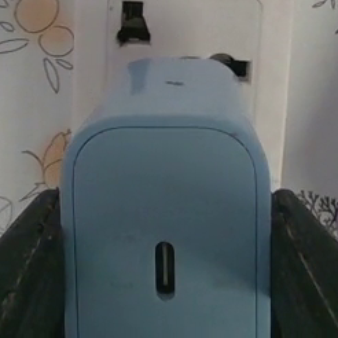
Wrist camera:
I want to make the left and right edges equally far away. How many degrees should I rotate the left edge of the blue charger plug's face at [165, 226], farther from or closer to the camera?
0 degrees
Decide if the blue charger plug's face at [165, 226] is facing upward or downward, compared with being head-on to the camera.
Down
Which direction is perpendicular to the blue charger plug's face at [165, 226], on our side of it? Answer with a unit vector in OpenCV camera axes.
(0.01, 0.37, -0.93)
